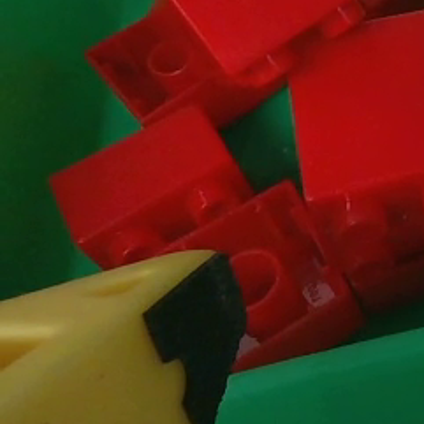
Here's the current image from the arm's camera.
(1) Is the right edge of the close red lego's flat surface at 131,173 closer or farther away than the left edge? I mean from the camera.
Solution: closer
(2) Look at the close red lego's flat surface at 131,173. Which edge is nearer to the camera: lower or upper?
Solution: lower
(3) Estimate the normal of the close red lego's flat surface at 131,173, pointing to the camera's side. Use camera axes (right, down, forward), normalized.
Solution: x=-0.34, y=-0.43, z=-0.83
